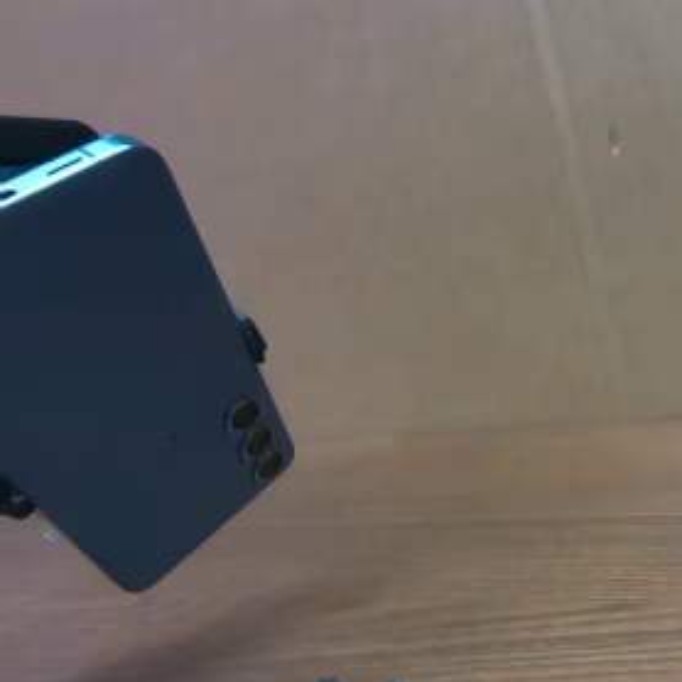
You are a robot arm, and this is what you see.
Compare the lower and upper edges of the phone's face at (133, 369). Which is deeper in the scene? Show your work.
Normal (right, down, forward): x=0.69, y=0.43, z=-0.58
Result: Lower.
